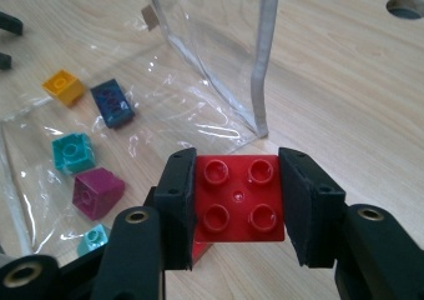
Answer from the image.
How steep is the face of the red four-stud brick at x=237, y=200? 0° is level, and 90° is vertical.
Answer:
13°
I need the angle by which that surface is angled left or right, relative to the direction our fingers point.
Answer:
Left by 2°
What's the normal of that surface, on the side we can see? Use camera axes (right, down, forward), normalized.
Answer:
[-0.03, -0.31, -0.95]
